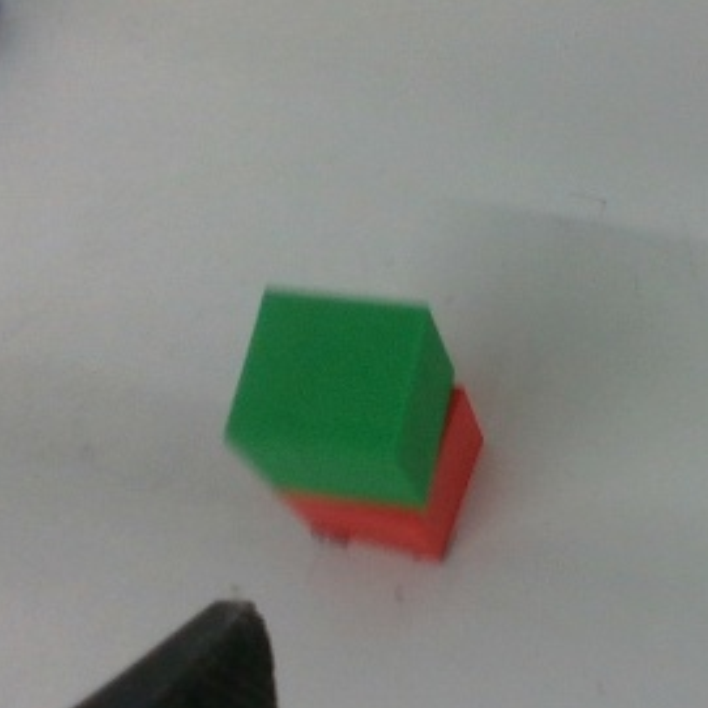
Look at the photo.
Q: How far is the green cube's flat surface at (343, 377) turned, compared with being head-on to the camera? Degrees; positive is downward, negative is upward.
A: -20
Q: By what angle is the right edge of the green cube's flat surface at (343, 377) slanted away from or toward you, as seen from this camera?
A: 14 degrees toward
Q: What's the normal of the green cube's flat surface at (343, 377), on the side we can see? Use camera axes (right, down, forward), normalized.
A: [-0.22, -0.35, -0.91]
